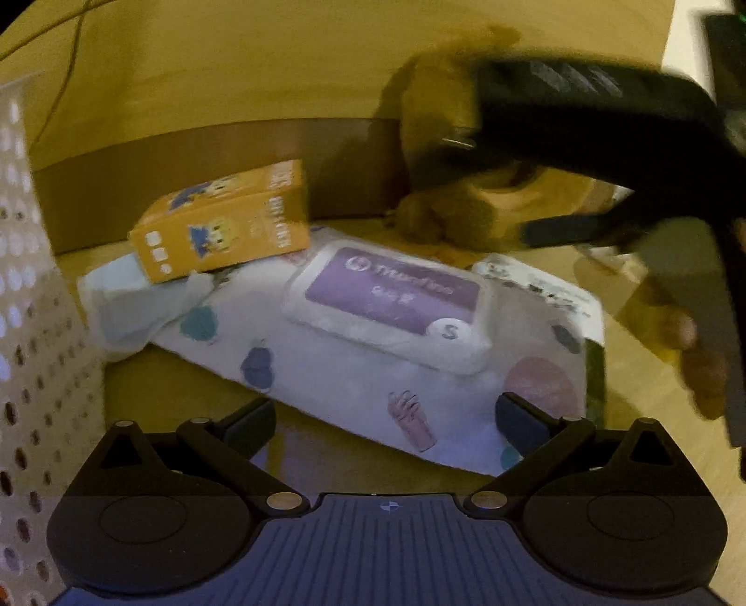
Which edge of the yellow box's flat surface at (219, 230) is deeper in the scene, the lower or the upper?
The lower edge.
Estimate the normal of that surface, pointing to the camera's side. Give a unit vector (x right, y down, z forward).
x=0.17, y=0.48, z=-0.86
